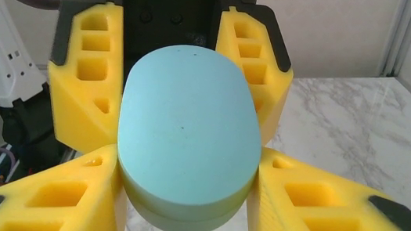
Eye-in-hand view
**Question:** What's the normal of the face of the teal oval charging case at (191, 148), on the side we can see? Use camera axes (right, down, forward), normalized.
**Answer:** [0.13, -0.43, -0.90]

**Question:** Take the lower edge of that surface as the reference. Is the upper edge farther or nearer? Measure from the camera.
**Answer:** farther

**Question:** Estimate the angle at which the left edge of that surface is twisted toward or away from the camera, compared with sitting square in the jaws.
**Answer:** 5° toward

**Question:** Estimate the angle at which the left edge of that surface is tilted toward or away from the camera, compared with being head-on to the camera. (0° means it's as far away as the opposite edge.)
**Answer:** 5° toward

